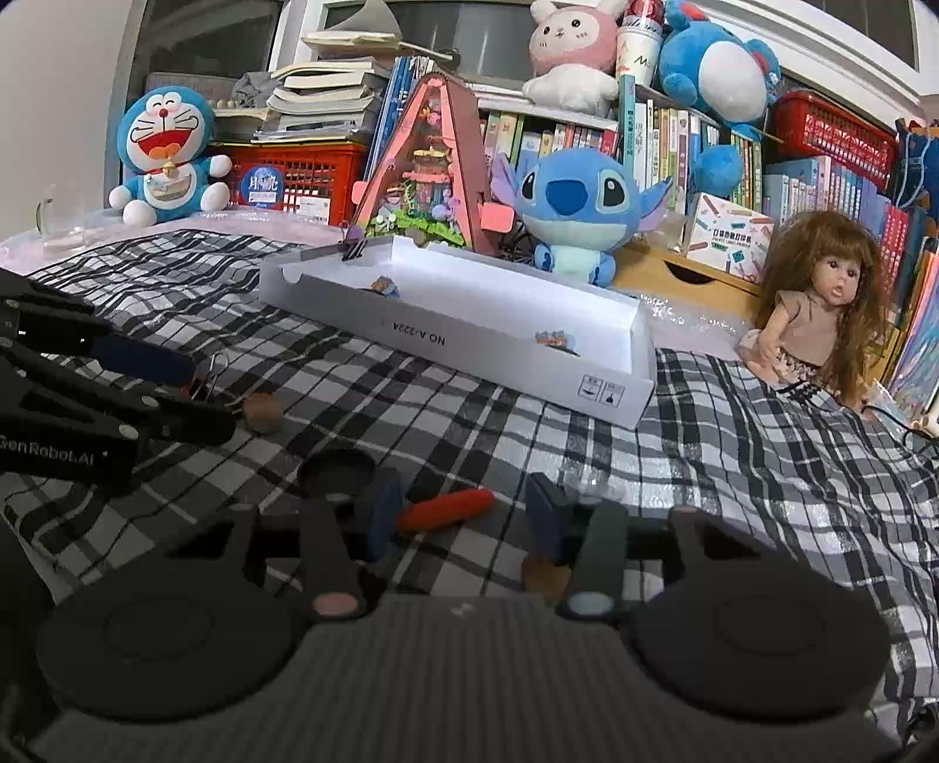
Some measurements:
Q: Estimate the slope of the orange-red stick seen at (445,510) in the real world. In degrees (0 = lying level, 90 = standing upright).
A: 1°
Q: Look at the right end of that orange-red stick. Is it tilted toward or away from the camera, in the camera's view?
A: away from the camera
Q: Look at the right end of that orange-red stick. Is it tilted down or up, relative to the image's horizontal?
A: up
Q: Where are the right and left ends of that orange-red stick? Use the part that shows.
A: (494,495) and (396,524)
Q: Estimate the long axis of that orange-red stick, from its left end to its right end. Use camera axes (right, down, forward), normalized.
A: x=0.85, y=-0.14, z=0.51
